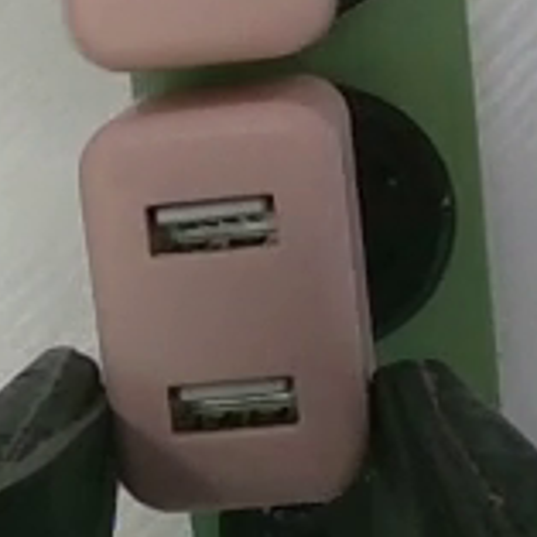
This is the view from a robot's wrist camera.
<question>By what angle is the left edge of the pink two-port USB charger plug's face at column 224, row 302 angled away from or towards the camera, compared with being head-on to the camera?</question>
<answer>3° away from the camera.</answer>
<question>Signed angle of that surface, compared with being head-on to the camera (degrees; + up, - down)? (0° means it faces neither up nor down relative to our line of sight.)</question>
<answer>-12</answer>
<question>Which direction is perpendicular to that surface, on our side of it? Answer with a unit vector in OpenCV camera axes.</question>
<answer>(-0.02, 0.19, -0.98)</answer>
